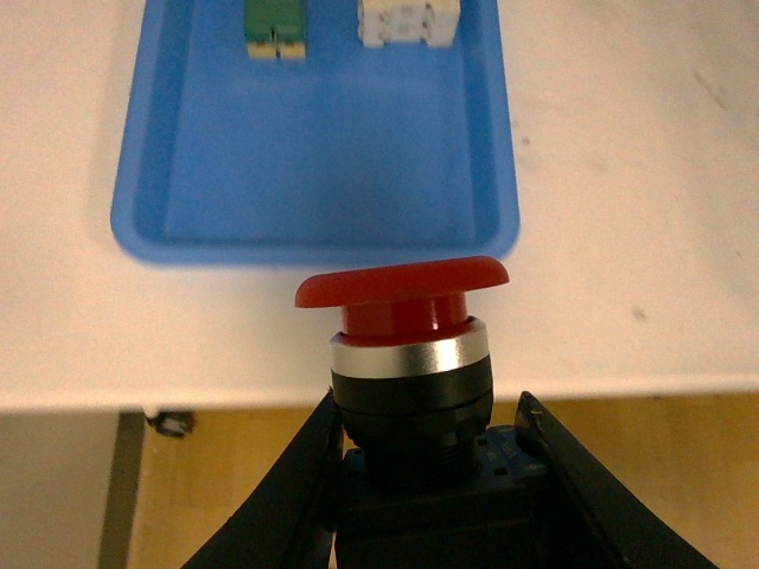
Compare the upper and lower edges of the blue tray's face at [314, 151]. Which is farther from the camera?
Upper
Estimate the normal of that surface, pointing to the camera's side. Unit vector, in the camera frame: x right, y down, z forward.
(0.06, -0.27, -0.96)
